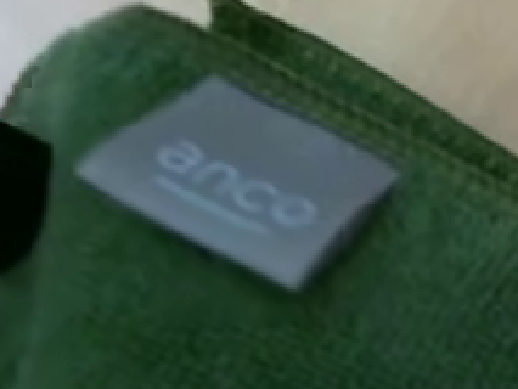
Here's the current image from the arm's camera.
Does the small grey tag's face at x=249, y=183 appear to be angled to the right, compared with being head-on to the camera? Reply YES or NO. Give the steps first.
Normal (right, down, forward): (-0.46, -0.48, -0.75)
Result: NO
